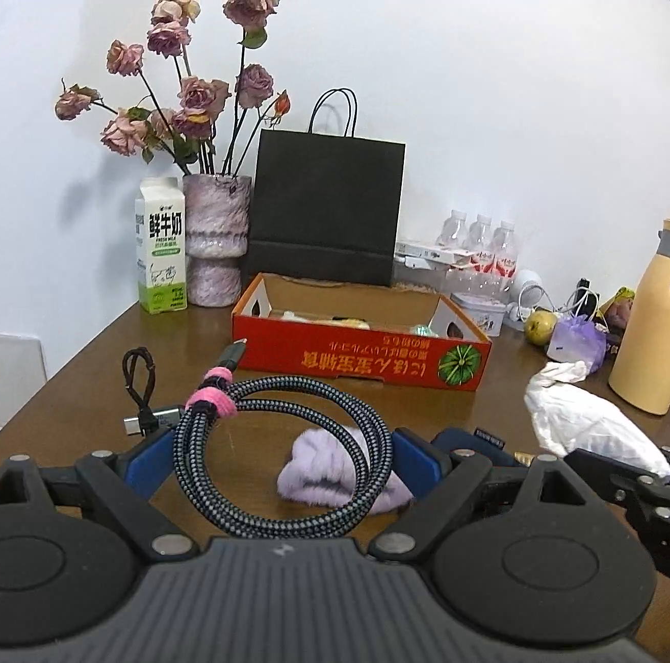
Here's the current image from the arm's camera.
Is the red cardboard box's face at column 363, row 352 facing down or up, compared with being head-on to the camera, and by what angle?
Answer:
26 deg down
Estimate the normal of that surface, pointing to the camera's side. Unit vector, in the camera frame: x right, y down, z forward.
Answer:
(0.03, 0.39, -0.92)
